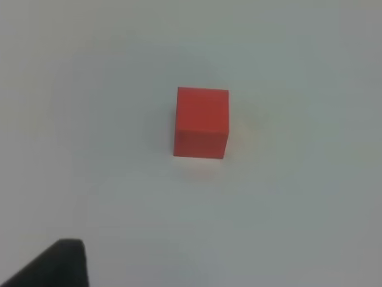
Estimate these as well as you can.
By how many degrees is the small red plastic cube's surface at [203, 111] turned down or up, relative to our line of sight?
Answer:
up by 36°
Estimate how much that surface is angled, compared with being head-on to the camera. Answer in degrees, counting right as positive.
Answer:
5
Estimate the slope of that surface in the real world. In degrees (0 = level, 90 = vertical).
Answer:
0°
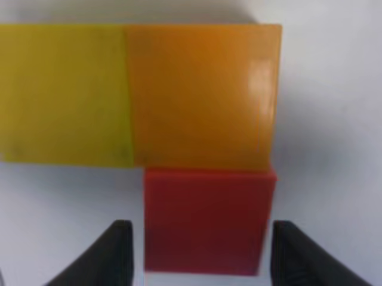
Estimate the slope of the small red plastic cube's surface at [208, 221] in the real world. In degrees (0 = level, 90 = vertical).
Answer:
3°
